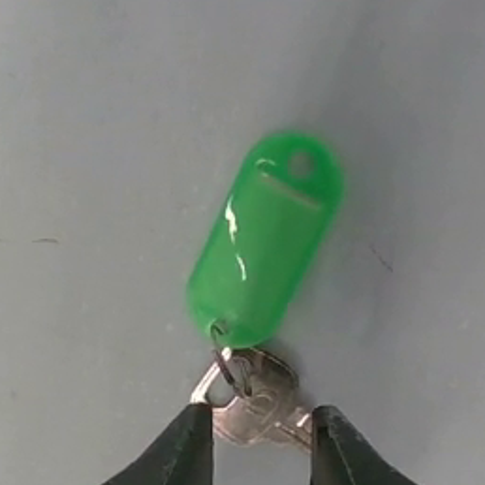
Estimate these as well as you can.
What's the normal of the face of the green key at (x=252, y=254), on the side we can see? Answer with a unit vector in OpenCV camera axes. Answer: (-0.23, 0.14, -0.96)
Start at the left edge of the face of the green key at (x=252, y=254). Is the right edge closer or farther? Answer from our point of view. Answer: Closer.
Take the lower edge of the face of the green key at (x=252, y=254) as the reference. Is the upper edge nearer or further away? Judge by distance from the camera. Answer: Nearer.
